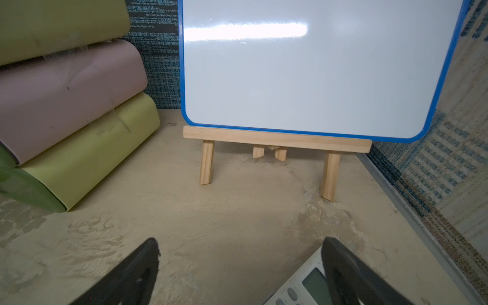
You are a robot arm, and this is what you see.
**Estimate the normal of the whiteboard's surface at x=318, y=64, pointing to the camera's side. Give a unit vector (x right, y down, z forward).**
x=-0.07, y=0.28, z=-0.96

